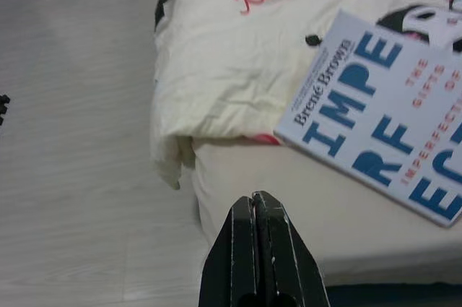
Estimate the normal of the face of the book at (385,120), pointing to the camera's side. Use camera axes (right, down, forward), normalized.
x=-0.42, y=-0.05, z=-0.91
